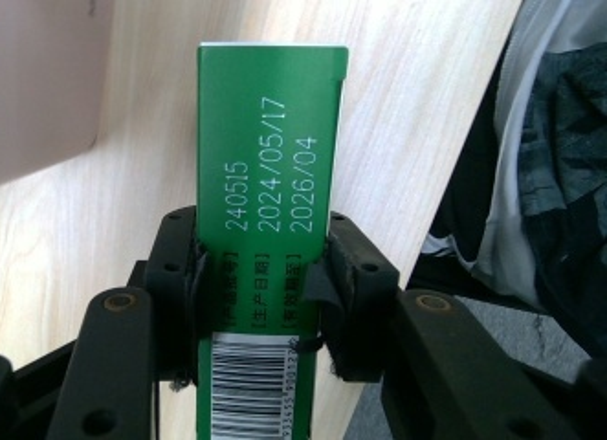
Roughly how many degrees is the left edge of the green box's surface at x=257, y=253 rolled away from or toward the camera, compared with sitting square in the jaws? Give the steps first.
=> Normal (right, down, forward): [0.17, 0.21, -0.96]
Line between the fingertips: [0.98, 0.00, 0.21]
Result: away by 2 degrees
